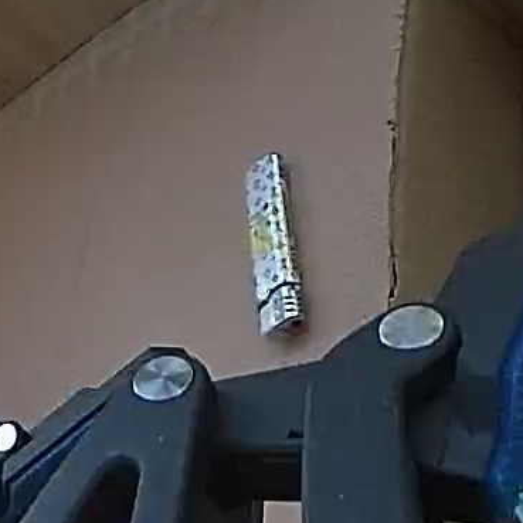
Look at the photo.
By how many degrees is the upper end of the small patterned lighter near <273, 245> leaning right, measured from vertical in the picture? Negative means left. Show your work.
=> Ends: upper <265, 152>; lower <285, 338>
Result: -6
